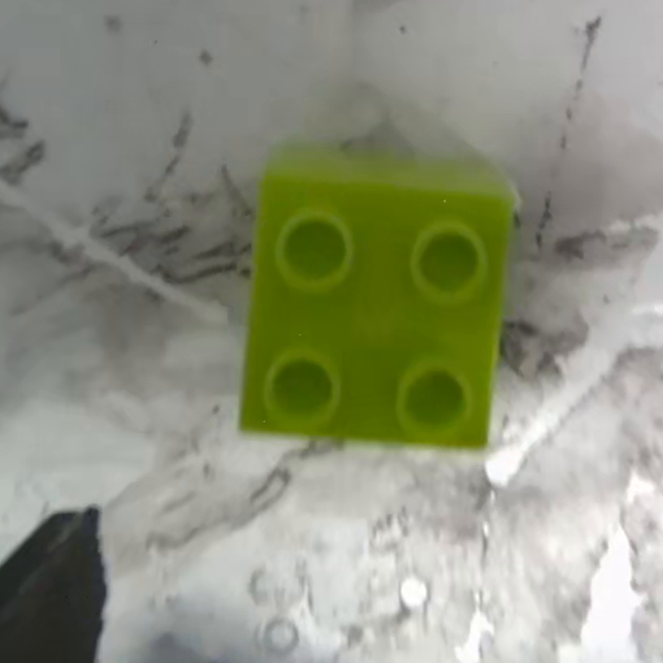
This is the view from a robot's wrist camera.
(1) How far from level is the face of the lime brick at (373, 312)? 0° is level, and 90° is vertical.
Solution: 5 degrees
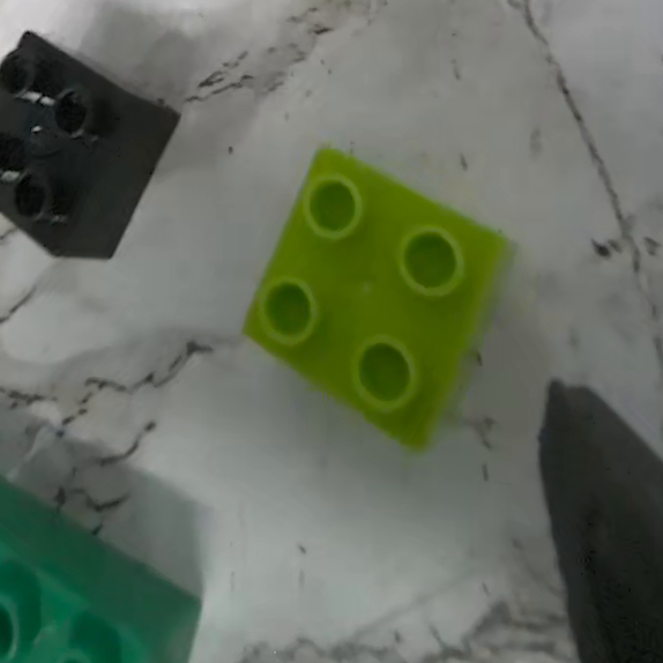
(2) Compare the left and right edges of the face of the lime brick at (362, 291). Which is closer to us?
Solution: right
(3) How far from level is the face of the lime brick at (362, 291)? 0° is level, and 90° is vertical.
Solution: 1 degree
